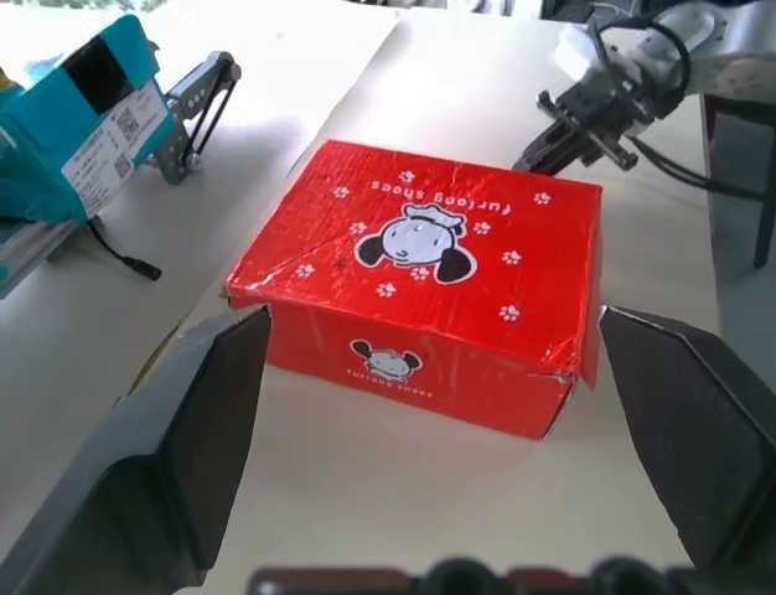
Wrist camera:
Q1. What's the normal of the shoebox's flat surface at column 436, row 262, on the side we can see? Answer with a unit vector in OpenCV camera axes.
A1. x=-0.05, y=-0.60, z=-0.80

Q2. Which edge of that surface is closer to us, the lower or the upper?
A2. the lower edge

